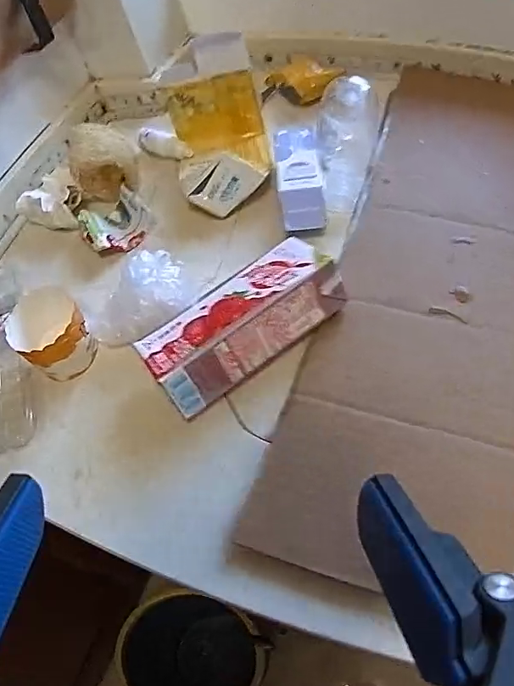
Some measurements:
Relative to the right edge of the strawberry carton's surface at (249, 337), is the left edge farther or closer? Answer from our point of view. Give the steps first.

Normal (right, down, forward): (0.50, 0.42, -0.76)
Result: closer

